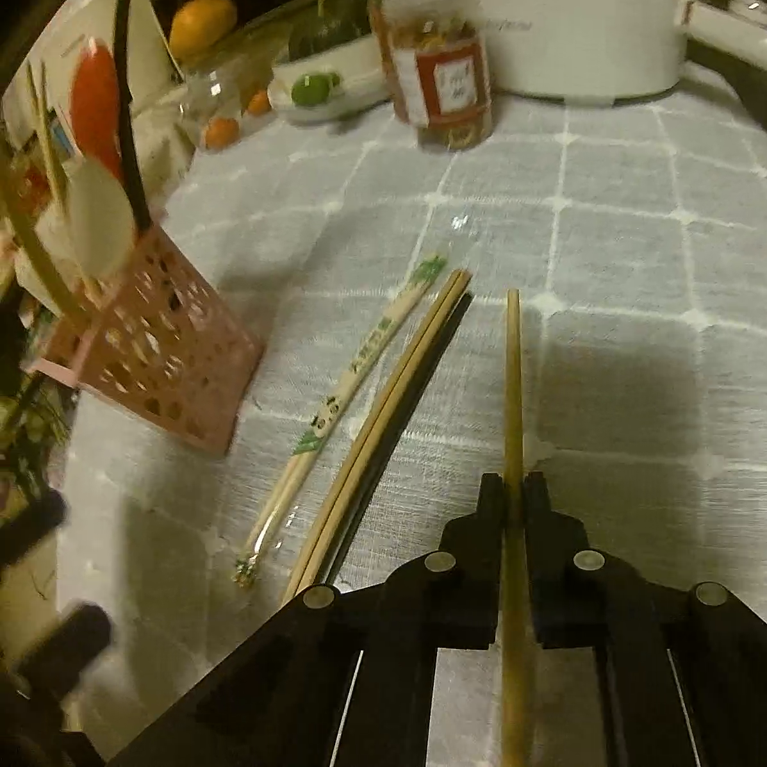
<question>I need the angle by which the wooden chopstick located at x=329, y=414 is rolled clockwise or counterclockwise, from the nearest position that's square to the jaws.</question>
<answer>Clockwise by 33 degrees</answer>
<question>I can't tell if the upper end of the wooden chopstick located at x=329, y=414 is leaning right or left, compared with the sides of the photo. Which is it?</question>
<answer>Right</answer>
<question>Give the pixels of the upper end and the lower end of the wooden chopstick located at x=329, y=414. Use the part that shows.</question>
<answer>x=440, y=255 and x=239, y=584</answer>
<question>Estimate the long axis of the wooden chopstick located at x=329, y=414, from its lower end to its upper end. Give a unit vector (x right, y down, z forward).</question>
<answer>(0.55, -0.83, 0.14)</answer>
